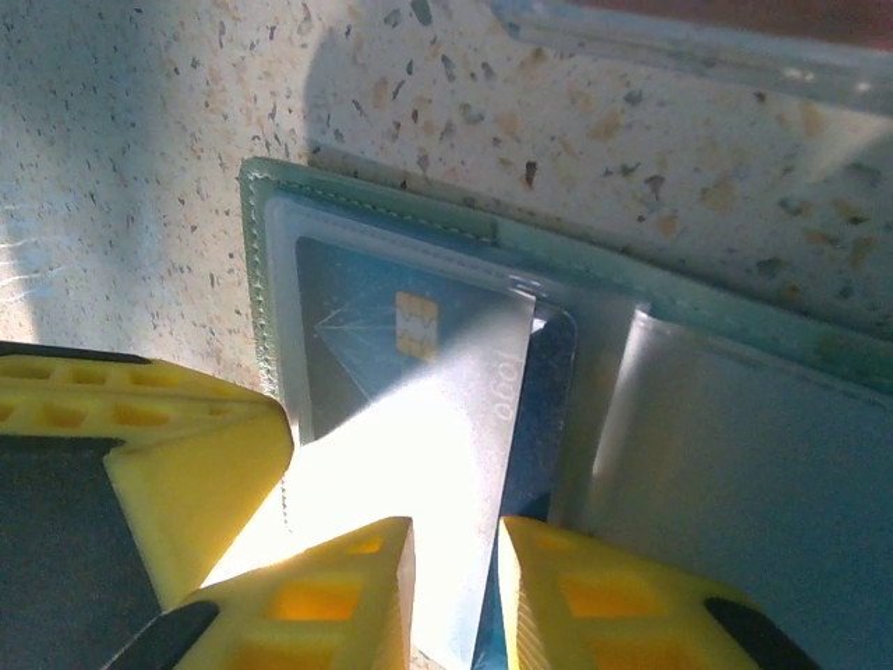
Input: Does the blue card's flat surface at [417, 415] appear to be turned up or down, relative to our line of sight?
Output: Down
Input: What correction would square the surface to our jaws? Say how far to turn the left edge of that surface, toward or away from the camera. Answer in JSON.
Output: {"turn": "toward", "degrees": 36}
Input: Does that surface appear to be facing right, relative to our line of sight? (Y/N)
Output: N
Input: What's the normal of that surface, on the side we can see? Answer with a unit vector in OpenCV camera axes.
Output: (-0.59, 0.33, -0.74)
